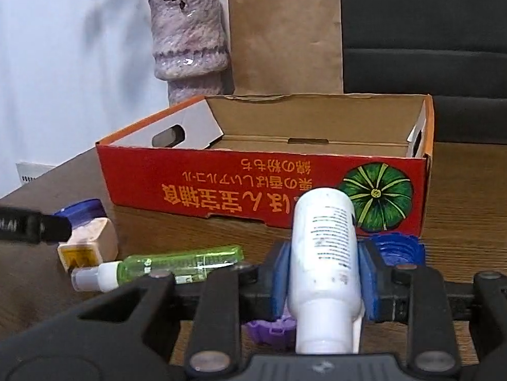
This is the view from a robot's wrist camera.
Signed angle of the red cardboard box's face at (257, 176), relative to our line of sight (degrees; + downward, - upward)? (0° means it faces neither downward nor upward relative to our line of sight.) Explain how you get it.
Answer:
Normal (right, down, forward): [-0.41, 0.47, -0.78]
Result: 29
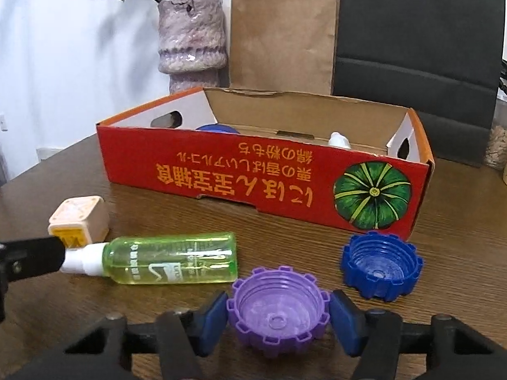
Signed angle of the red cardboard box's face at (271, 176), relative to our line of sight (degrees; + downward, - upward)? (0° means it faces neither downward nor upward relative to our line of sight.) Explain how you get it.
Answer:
Normal (right, down, forward): [-0.39, 0.48, -0.79]
Result: 28
